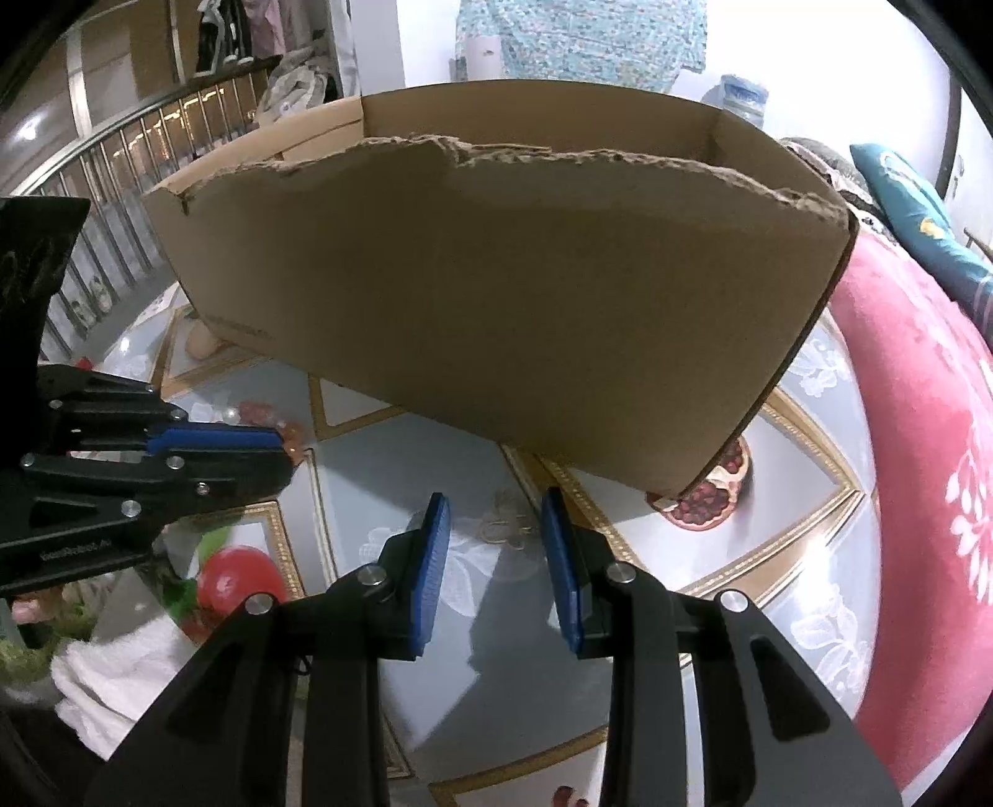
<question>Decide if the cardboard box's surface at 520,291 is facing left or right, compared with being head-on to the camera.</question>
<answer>left</answer>
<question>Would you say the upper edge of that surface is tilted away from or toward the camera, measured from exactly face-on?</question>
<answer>toward the camera</answer>
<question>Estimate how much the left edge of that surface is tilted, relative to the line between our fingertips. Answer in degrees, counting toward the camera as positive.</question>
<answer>-23</answer>
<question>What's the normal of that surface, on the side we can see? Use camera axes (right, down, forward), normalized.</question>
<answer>x=-0.39, y=0.75, z=-0.54</answer>
